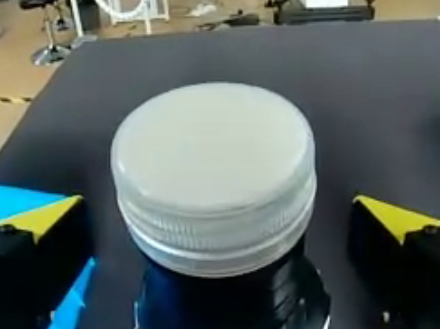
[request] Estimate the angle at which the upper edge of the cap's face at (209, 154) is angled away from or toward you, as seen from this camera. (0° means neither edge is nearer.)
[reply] 42° away from me.
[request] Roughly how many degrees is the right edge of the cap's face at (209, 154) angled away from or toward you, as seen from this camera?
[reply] 7° toward me.
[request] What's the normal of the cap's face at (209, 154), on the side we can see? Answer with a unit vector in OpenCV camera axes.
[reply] (-0.07, -0.65, -0.76)
